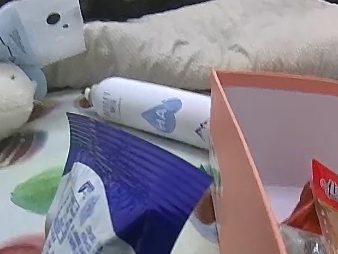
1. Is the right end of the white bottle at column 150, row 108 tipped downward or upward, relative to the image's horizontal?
down
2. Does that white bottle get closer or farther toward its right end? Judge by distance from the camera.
closer
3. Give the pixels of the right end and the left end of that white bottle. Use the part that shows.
column 214, row 129 and column 84, row 90
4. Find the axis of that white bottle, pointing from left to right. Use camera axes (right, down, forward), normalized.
(0.82, 0.27, -0.50)
